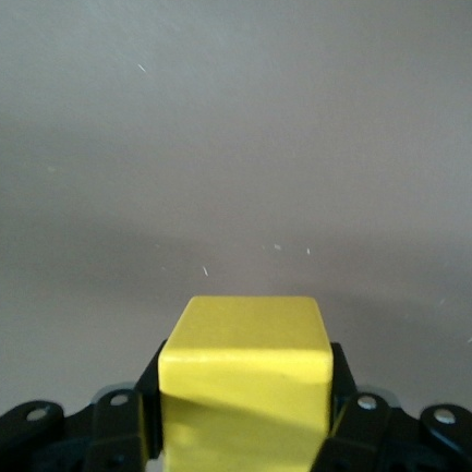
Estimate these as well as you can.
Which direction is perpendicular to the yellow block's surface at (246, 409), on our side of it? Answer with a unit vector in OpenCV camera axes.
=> (-0.05, 0.15, -0.99)
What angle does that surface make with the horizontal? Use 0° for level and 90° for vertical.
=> 8 deg
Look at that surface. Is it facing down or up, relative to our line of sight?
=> down
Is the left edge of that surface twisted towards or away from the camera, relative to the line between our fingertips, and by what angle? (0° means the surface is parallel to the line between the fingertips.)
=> 3 deg towards
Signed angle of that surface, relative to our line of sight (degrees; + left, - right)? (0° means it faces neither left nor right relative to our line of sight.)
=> 1
